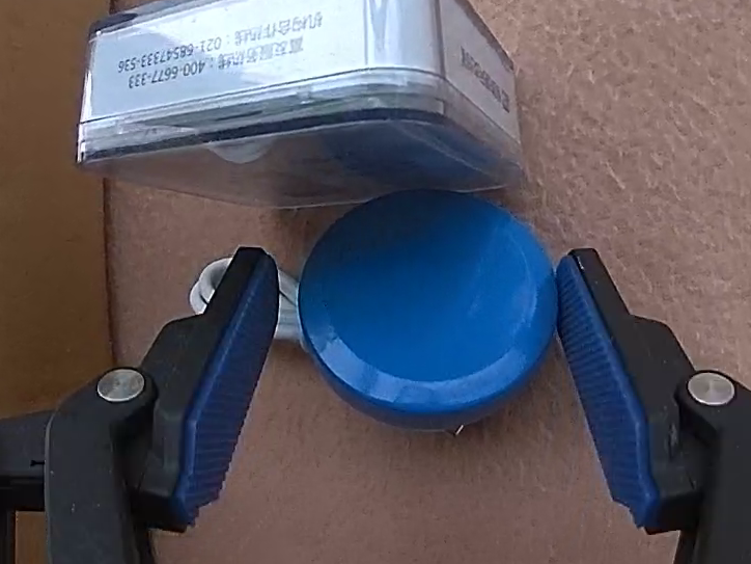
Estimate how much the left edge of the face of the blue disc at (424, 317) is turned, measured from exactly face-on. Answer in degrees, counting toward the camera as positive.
-8
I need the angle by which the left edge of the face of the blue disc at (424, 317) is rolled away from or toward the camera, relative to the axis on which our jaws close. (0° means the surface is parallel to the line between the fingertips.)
9° away
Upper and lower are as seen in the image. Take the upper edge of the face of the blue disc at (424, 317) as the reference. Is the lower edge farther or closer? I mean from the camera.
Closer
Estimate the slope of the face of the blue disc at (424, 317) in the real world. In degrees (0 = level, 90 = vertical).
24°
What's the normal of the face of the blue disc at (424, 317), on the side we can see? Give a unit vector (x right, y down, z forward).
x=-0.20, y=-0.33, z=-0.92
